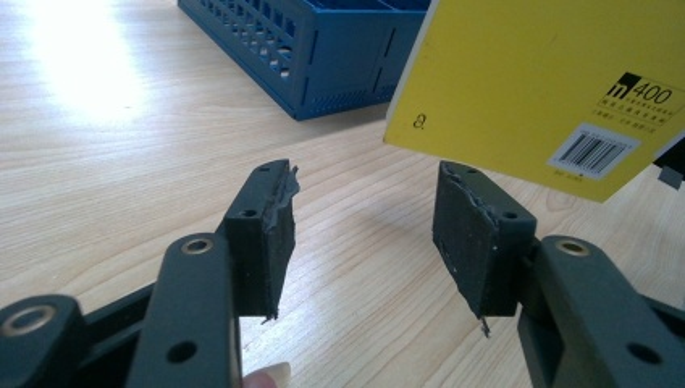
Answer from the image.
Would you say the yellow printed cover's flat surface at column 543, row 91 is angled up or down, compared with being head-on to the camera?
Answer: down
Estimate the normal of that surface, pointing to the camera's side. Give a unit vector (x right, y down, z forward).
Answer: (-0.16, 0.65, -0.74)
